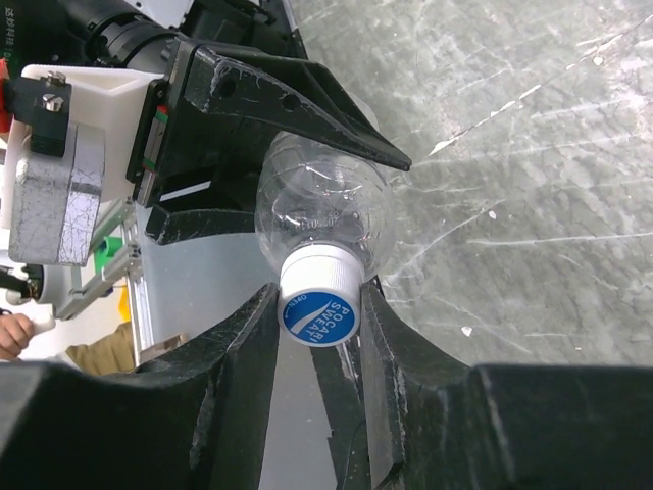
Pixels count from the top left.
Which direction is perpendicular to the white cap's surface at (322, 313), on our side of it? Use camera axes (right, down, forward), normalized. x=-0.09, y=0.49, z=-0.87
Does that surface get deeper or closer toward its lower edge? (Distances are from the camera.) Deeper.
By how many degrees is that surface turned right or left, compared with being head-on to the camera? 7° left.
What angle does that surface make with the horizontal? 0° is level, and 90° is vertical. 48°.
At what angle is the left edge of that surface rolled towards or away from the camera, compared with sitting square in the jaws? 3° away from the camera.
